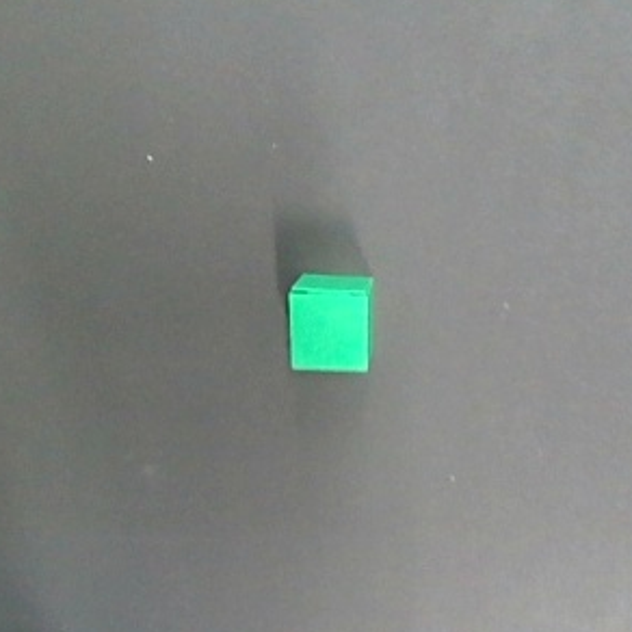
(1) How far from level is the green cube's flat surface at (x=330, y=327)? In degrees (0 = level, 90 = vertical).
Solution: 5°
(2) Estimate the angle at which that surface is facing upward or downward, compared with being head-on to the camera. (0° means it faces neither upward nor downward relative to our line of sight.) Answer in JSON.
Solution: {"direction": "down", "degrees": 16}
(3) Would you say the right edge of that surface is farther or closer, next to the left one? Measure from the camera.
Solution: Closer
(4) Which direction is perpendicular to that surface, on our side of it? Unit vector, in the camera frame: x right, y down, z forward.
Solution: x=-0.22, y=0.26, z=-0.94
